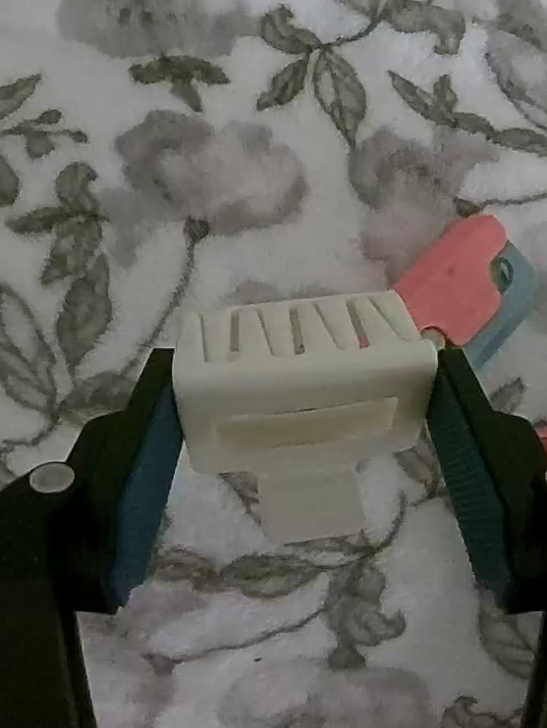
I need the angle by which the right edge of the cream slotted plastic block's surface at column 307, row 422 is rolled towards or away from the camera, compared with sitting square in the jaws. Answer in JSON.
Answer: {"direction": "away", "degrees": 7}
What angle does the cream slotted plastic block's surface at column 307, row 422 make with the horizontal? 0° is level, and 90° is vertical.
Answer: 47 degrees
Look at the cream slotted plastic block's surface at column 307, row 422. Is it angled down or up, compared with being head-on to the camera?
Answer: down
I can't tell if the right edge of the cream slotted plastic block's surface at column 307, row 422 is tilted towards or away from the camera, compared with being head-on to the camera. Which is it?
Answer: away
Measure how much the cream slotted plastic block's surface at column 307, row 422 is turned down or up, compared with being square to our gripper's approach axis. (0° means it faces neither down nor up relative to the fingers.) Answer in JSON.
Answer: {"direction": "down", "degrees": 13}
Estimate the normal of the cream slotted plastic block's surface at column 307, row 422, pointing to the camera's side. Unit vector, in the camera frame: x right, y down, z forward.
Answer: x=0.10, y=0.67, z=-0.73
